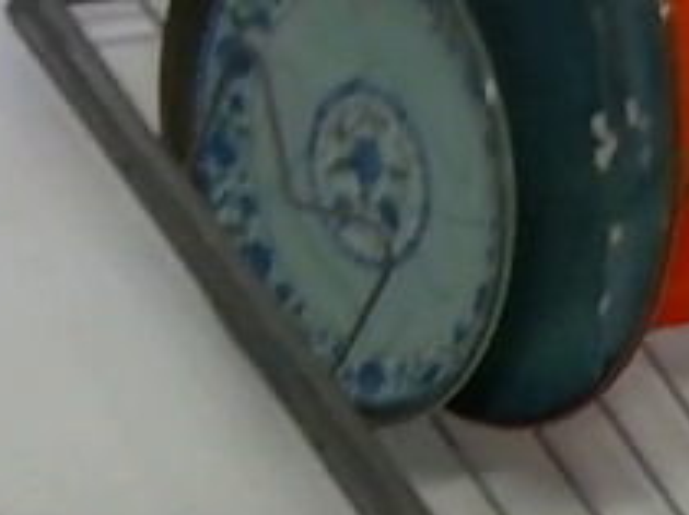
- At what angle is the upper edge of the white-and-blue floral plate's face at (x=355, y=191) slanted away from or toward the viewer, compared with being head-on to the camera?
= 4 degrees toward the viewer.
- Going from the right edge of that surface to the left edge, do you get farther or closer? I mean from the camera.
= Farther.
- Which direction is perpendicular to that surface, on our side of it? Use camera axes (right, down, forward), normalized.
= (-0.70, 0.09, -0.71)
